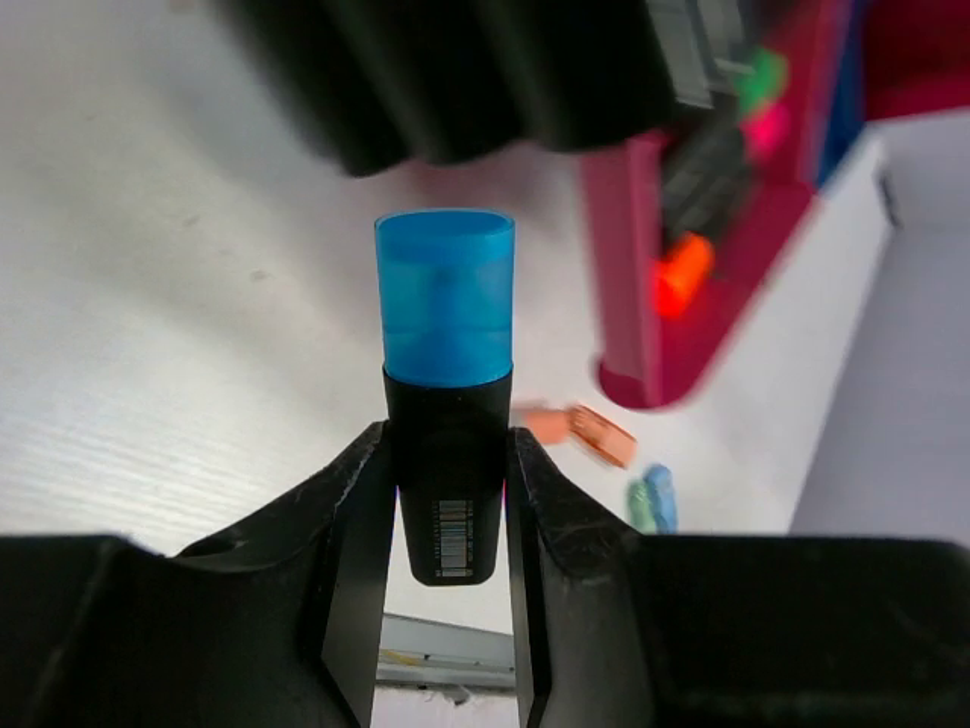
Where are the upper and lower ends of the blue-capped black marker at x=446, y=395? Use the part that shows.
x=439, y=209 and x=453, y=584
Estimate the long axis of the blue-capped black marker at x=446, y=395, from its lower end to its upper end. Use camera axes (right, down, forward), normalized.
(0.00, -0.84, -0.55)
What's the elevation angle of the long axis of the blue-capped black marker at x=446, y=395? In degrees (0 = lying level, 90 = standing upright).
14°.
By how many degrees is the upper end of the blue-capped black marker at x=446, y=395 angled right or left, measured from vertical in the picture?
Left by 2°.
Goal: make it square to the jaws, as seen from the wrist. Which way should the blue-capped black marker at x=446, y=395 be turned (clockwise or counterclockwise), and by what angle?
0°.
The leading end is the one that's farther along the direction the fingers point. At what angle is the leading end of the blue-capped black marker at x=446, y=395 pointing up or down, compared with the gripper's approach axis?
Up by 73°.
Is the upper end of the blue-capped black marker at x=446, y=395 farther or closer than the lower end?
Closer.
